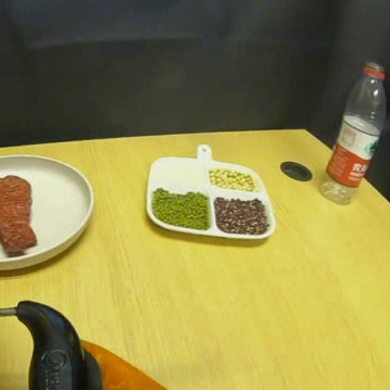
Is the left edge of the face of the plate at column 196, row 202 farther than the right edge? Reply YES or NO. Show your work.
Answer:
Normal (right, down, forward): [0.17, -0.76, -0.63]
Result: NO
